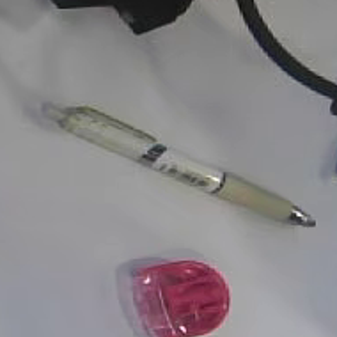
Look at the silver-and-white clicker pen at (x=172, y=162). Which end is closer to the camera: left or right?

The left end

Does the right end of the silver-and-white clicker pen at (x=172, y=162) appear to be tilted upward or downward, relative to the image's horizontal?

Downward

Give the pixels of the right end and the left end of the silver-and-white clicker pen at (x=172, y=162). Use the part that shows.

(x=314, y=226) and (x=44, y=104)

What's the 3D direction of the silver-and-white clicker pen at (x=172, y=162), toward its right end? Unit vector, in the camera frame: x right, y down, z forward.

[0.83, 0.42, 0.36]

